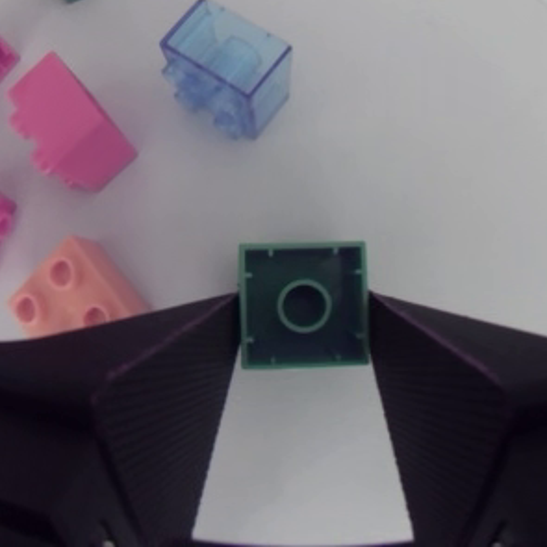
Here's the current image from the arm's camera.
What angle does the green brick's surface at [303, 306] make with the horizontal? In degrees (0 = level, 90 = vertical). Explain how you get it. Normal (right, down, forward): [-0.06, 0.05, -1.00]
Up: [-0.01, -0.02, -1.00]
Result: 4 deg.
